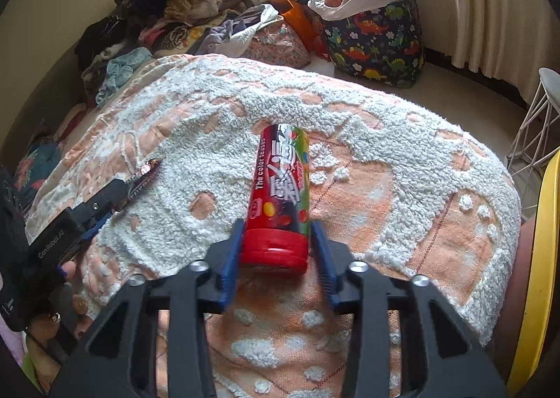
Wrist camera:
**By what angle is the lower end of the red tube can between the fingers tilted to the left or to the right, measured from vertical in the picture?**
5 degrees left

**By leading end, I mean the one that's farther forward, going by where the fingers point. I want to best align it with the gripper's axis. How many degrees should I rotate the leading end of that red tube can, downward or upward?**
turn it 41 degrees down

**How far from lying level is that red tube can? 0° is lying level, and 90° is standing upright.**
1 degree

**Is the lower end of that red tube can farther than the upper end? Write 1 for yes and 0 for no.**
0

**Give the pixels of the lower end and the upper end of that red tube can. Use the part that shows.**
(273, 272) and (286, 123)

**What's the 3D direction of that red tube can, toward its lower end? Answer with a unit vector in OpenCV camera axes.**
[-0.07, 0.89, -0.45]

